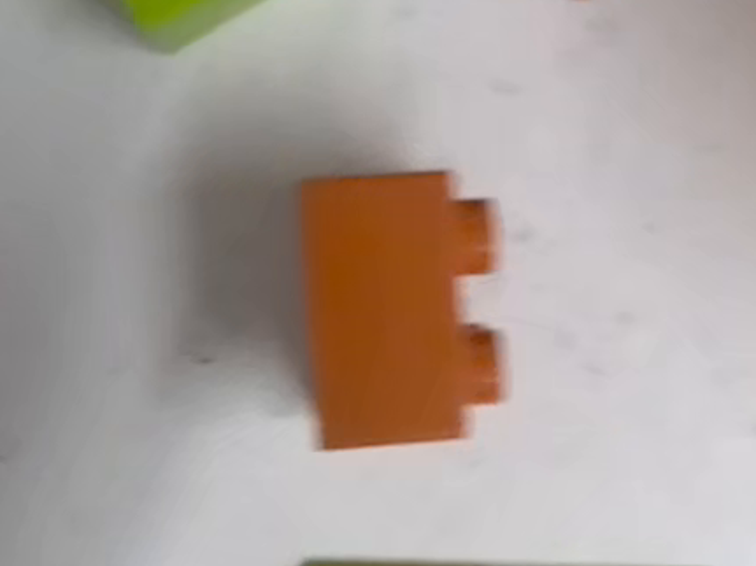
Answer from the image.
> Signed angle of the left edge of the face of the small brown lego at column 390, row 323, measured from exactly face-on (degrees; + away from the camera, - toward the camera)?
0
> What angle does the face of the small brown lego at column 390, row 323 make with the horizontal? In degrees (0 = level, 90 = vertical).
1 degree.
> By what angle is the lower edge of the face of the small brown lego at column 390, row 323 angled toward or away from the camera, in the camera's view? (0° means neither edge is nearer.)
2 degrees away.
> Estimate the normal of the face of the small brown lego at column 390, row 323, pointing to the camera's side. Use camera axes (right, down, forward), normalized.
x=-0.01, y=0.01, z=-1.00
